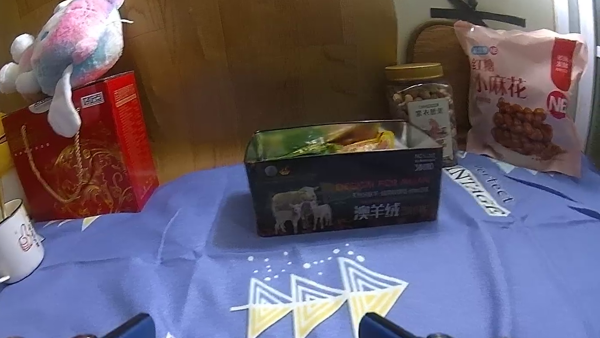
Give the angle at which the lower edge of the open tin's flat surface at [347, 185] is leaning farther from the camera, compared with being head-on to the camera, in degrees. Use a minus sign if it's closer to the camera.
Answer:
24
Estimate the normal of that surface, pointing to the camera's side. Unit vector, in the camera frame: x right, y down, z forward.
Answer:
(0.05, 0.36, -0.93)
